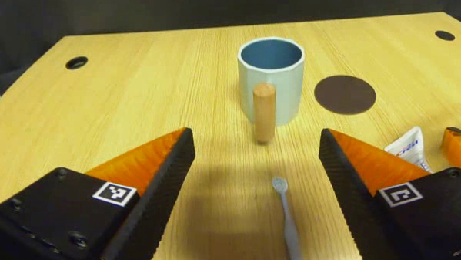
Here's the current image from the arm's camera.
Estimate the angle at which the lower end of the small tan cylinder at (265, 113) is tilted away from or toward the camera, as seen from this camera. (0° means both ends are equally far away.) Away by 44 degrees.
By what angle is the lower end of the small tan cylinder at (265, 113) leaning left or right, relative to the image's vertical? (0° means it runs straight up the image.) Left by 1 degree.
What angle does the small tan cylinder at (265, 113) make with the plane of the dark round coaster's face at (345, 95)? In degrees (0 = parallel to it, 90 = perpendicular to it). 80 degrees.
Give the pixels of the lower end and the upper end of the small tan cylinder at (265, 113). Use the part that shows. (264, 143) and (265, 82)
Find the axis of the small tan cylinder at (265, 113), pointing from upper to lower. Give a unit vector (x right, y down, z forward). [0.07, 0.68, 0.73]
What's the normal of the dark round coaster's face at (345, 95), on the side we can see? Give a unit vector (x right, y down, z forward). [-0.12, -0.55, -0.83]
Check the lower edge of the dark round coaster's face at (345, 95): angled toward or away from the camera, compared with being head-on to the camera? Toward.
